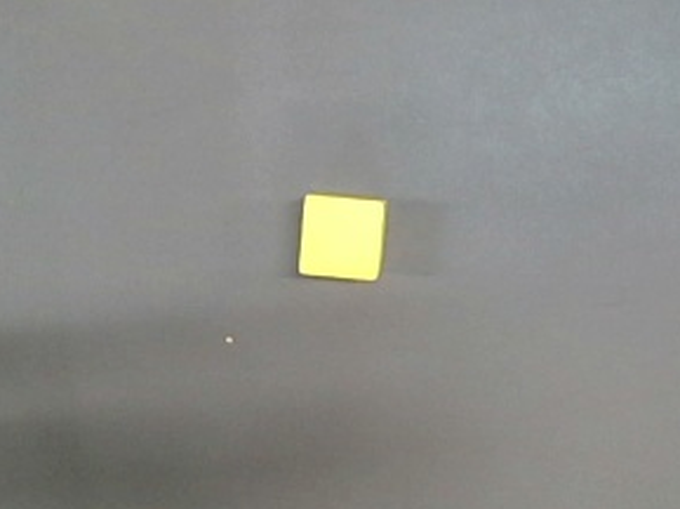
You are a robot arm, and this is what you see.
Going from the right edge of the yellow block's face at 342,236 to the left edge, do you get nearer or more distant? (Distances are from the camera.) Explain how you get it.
Normal (right, down, forward): x=-0.17, y=0.13, z=-0.98
Result: more distant

